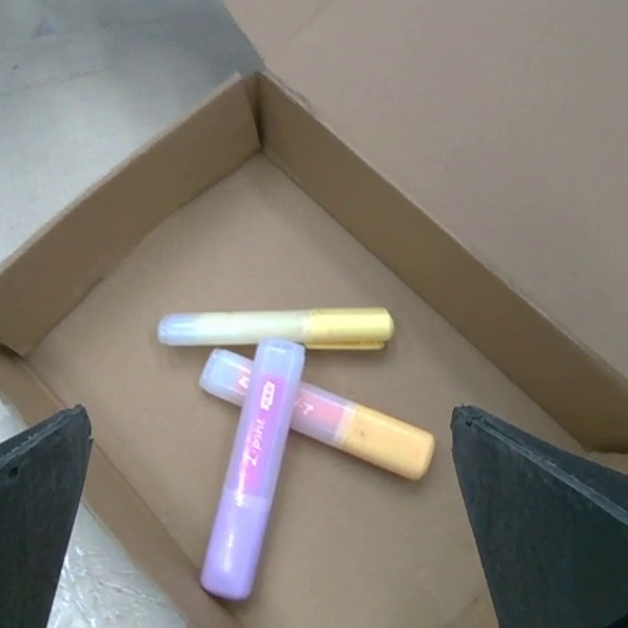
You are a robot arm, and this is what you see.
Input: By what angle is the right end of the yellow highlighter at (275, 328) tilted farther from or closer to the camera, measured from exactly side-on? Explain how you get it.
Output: Ends: right (392, 329); left (158, 327)
Axis, left to right (right, down, forward): [1.00, 0.00, -0.03]
Result: 5 deg closer
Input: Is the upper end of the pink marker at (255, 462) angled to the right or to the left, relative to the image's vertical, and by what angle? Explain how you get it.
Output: Ends: upper (284, 340); lower (223, 597)
Result: 13 deg right
